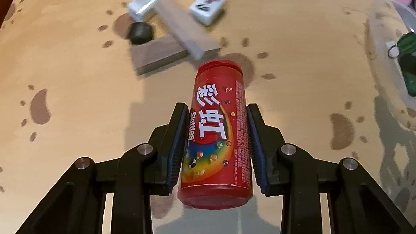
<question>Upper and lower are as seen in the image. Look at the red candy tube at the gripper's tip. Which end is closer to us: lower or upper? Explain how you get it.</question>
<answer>Ends: upper (x=221, y=59); lower (x=214, y=209)
Axis, lower to upper (right, down, forward): x=0.07, y=-0.83, z=0.56
Result: lower</answer>
